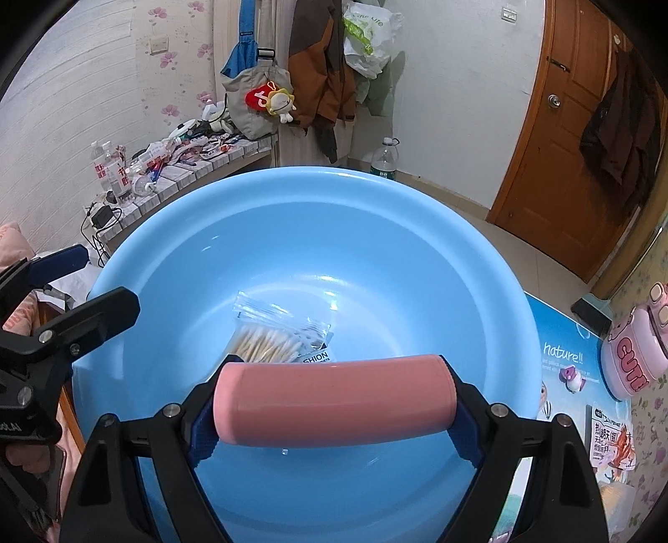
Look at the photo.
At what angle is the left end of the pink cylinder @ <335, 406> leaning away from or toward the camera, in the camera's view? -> Toward the camera by 6 degrees.
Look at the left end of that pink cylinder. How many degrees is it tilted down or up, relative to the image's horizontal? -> Down by 2 degrees.
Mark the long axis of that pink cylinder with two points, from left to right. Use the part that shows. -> <213, 402> and <455, 392>
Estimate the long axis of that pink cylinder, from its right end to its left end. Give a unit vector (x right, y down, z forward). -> (-1.00, -0.01, -0.09)
